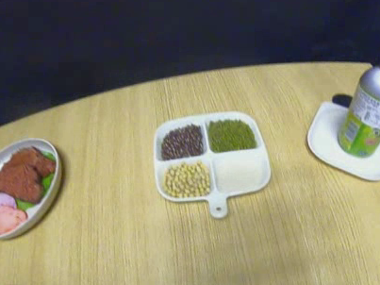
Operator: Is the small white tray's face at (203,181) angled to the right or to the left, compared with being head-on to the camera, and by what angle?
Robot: 6 degrees left
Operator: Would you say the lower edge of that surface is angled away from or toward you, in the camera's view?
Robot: toward
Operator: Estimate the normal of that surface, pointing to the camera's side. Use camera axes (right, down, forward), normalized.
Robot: (-0.13, -0.64, -0.76)
